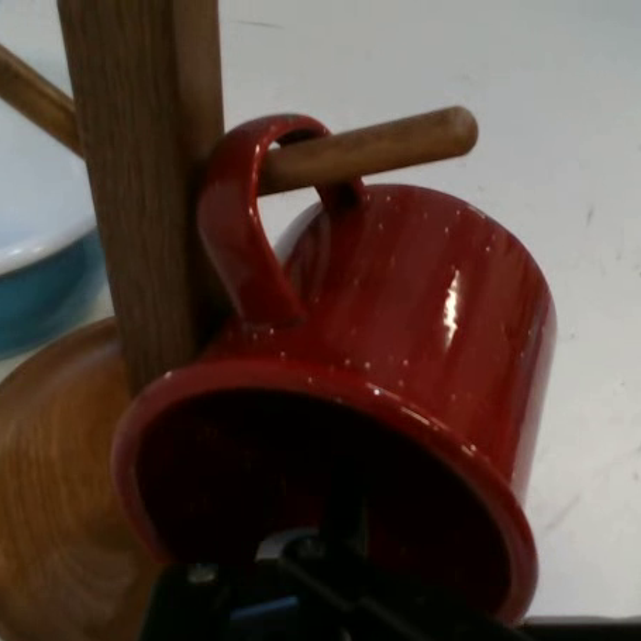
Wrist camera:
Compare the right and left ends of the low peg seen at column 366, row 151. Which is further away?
Left.
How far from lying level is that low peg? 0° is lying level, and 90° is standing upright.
25 deg.
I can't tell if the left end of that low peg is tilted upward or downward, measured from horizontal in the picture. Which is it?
Down.
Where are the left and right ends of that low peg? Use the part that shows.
column 255, row 177 and column 477, row 125
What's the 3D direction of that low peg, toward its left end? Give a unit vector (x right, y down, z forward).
(-0.93, 0.17, 0.34)
